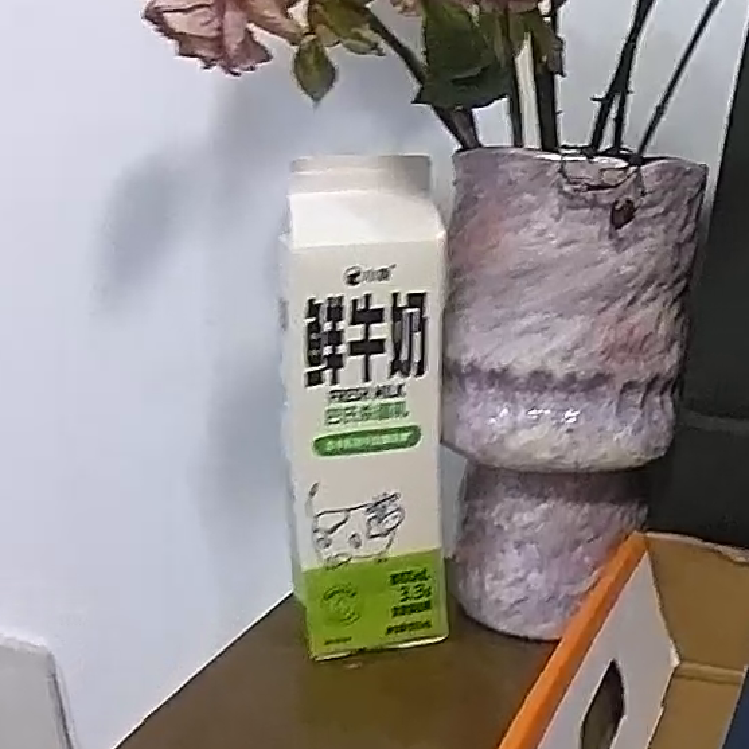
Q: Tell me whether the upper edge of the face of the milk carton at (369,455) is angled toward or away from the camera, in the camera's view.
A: toward
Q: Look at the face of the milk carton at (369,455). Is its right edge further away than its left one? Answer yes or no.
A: yes
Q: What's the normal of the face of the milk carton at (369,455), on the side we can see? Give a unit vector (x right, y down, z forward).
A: [0.16, 0.19, -0.97]
